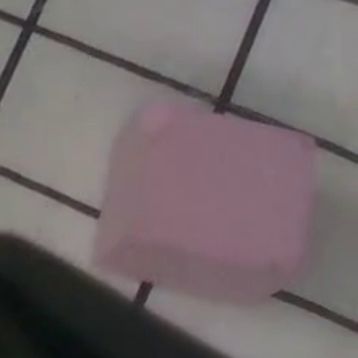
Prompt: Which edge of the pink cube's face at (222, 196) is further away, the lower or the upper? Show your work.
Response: Normal (right, down, forward): (0.24, -0.25, -0.94)
Result: upper

